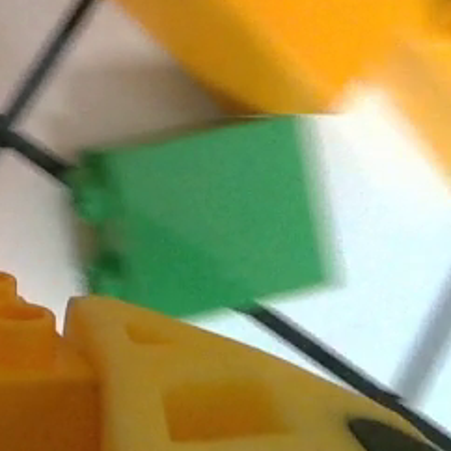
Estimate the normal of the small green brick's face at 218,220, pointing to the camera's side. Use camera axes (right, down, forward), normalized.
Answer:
(0.52, 0.14, -0.84)
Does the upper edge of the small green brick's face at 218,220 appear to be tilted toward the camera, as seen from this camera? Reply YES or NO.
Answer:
YES
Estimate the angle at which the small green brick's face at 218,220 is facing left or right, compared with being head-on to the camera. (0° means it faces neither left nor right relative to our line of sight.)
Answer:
31 degrees right
